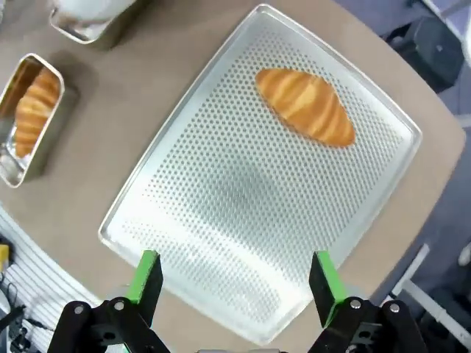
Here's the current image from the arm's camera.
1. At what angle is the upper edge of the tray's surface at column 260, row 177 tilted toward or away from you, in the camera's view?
toward by 5 degrees
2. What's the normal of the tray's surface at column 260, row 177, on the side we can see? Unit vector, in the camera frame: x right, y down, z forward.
(-0.01, 0.08, -1.00)
